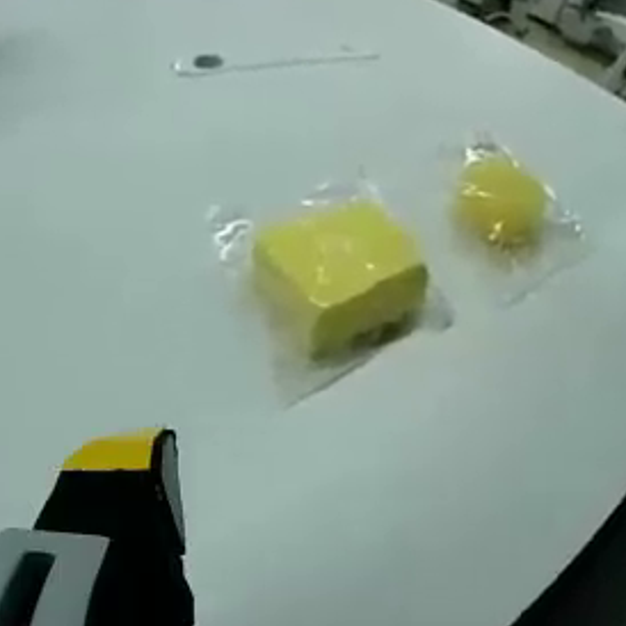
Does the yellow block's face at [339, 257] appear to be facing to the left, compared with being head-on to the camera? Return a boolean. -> false
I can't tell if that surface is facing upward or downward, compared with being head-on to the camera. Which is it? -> upward
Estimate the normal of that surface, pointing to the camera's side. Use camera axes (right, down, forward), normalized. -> [0.07, -0.66, -0.75]
